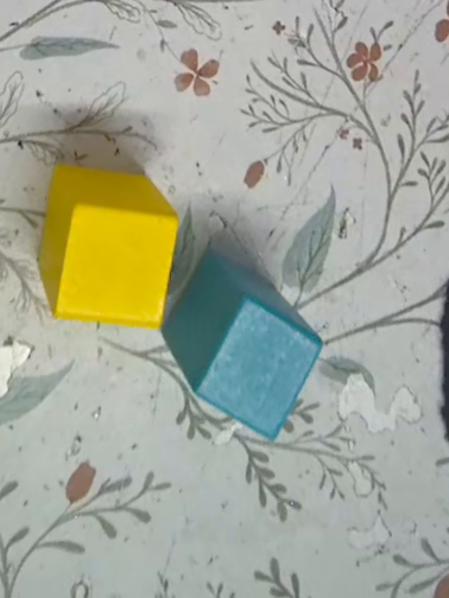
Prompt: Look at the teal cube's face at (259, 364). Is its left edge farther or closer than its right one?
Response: Closer.

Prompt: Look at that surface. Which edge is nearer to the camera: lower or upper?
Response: The upper edge.

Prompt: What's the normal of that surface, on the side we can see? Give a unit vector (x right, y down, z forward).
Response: [0.32, 0.43, -0.84]

